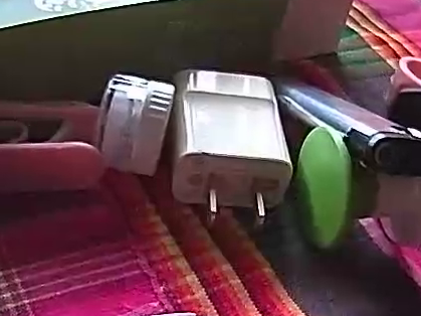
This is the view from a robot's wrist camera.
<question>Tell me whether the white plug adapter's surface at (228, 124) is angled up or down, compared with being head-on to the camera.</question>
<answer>up</answer>
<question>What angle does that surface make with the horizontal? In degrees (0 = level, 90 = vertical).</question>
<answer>2 deg</answer>
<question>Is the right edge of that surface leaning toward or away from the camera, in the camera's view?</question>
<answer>away</answer>
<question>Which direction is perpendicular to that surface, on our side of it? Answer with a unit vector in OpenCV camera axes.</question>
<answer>x=0.17, y=-0.73, z=-0.67</answer>
